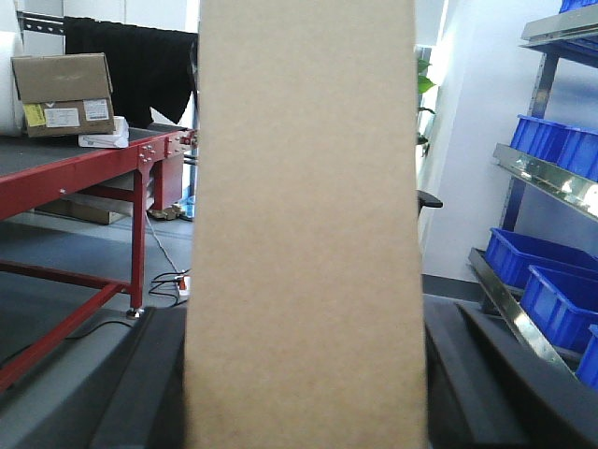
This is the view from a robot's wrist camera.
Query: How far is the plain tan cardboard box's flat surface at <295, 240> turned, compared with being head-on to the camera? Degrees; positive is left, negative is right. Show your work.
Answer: Normal (right, down, forward): x=0.02, y=-0.11, z=-0.99
Result: -1
